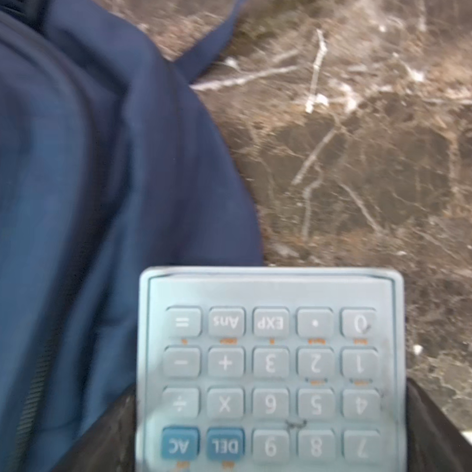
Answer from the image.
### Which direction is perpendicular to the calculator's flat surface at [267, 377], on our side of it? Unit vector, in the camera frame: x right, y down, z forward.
[-0.10, -0.08, -0.99]

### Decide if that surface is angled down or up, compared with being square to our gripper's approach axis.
up

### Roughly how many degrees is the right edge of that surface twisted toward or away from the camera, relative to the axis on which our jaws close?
toward by 1°

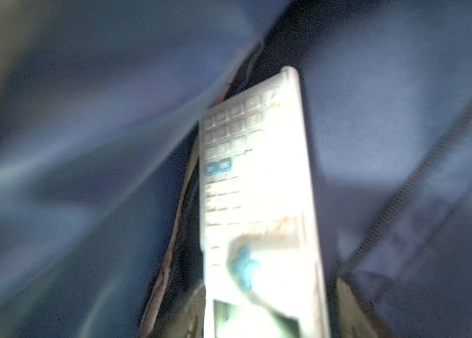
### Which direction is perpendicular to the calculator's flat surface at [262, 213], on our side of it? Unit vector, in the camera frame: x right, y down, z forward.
[-0.60, -0.10, -0.80]

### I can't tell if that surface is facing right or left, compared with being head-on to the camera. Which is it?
left

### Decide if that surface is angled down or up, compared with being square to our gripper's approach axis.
up

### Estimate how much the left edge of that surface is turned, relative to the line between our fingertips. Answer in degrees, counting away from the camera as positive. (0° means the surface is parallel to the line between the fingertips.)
28

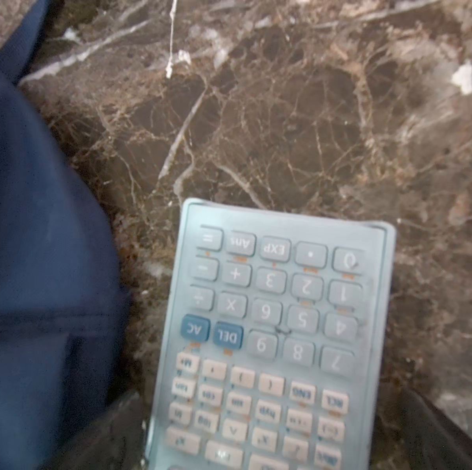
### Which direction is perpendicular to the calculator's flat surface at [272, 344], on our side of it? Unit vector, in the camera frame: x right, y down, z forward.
[-0.28, -0.05, -0.96]

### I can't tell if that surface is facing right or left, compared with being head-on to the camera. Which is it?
left

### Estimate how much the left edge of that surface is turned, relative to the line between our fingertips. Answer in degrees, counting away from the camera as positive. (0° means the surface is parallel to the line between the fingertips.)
10

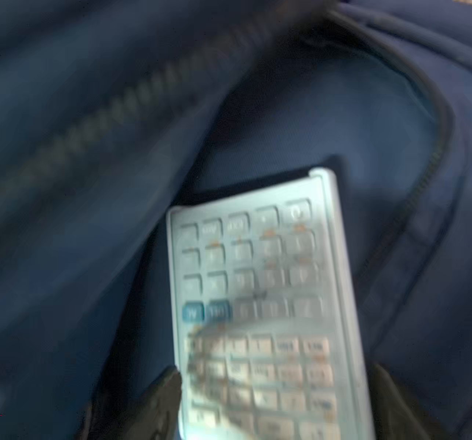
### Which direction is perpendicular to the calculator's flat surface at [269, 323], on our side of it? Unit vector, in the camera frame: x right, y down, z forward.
[-0.46, -0.07, -0.88]

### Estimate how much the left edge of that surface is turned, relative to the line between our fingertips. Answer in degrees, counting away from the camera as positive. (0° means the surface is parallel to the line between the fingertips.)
20

